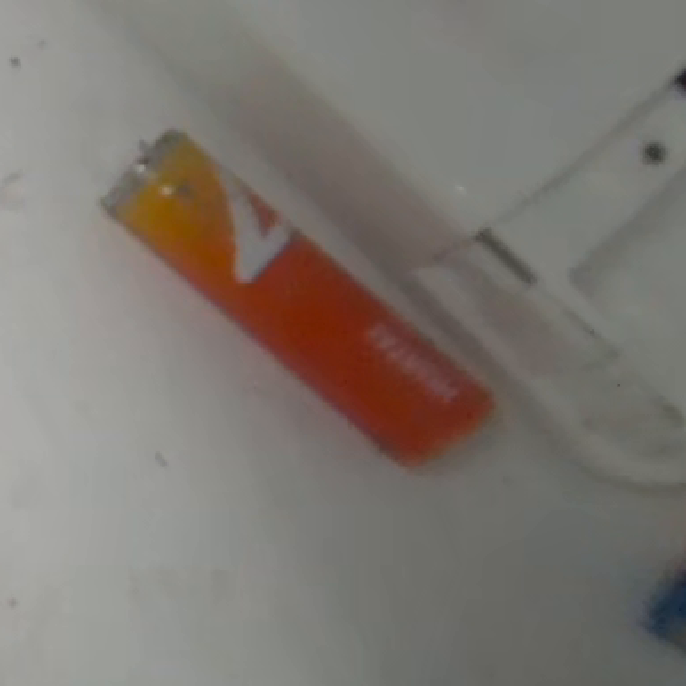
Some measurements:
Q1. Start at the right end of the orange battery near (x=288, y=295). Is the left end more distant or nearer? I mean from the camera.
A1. nearer

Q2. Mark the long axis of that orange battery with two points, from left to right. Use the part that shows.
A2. (x=133, y=164) and (x=460, y=439)

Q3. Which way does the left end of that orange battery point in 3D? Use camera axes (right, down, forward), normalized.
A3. x=-0.67, y=-0.69, z=-0.27

